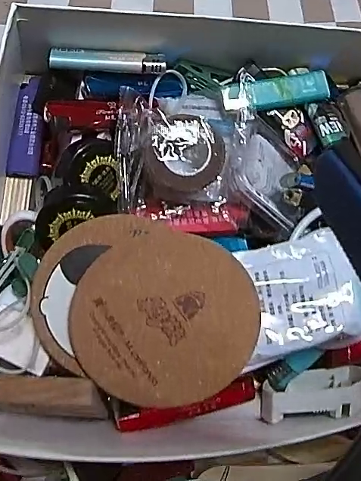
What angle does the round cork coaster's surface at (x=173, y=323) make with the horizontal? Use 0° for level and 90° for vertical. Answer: 10 deg
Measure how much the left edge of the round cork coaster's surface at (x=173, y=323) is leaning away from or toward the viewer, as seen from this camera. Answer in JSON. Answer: {"direction": "toward", "degrees": 7}
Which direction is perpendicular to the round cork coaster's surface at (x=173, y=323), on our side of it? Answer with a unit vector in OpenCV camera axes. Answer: x=0.14, y=-0.14, z=-0.98
